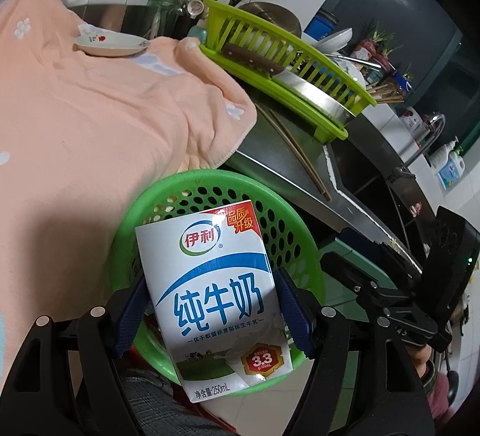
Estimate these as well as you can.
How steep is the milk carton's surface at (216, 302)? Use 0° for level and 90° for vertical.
23 degrees.

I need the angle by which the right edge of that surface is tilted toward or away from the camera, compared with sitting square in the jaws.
Away from the camera by 5 degrees.

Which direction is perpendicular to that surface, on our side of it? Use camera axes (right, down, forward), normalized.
[0.22, -0.27, -0.94]

